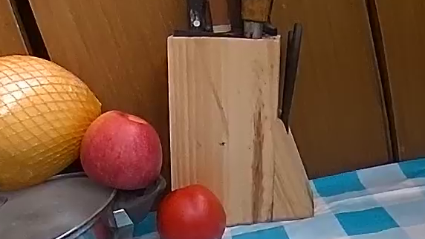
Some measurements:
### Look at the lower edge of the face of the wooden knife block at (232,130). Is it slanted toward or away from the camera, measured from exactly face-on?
Away.

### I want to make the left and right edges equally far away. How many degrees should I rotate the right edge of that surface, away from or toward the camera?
Turn it 6 degrees away from the camera.

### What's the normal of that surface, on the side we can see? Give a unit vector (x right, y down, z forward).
[-0.13, 0.23, -0.97]

